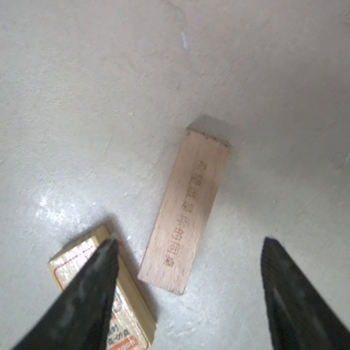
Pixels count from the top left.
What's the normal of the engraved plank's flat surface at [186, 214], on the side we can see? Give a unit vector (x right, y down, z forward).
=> x=-0.12, y=0.24, z=-0.96
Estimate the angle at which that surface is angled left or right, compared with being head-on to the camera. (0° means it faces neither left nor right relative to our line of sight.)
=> Left by 5 degrees.
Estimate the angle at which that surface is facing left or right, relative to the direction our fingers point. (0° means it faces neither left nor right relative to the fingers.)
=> Left by 5 degrees.
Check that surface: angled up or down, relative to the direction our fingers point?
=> Up.
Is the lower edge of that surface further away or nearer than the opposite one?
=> Further away.
